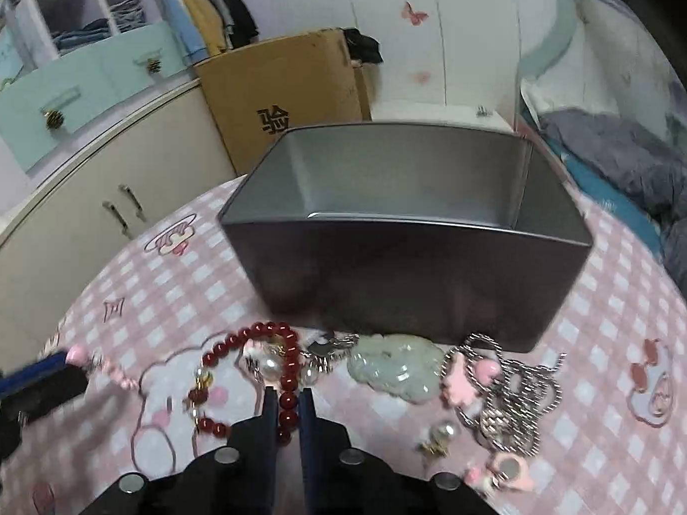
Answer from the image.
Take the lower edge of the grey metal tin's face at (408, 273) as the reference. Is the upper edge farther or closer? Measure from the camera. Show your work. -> Normal (right, down, forward): [-0.19, 0.69, -0.70]
Result: Closer
